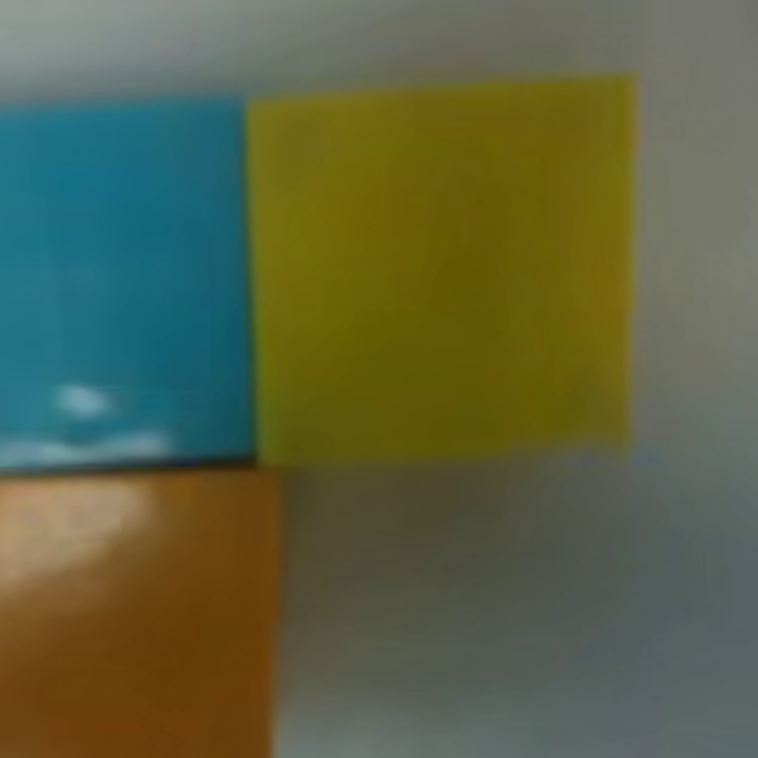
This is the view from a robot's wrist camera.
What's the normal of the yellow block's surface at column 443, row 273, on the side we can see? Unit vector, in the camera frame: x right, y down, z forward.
[0.09, 0.05, -0.99]
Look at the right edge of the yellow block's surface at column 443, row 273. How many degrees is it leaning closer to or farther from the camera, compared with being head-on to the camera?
7 deg farther
